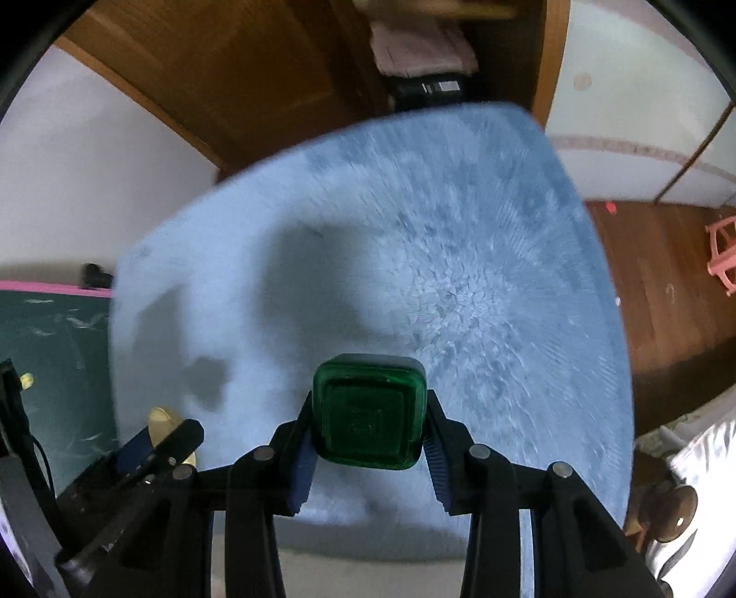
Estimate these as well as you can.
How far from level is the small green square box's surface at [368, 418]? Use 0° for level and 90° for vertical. 12 degrees
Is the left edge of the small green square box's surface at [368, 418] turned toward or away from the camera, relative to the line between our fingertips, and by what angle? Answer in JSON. {"direction": "away", "degrees": 8}
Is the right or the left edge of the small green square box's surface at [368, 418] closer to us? Right
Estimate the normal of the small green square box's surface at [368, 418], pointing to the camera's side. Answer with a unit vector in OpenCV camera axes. (-0.14, -0.06, -0.99)
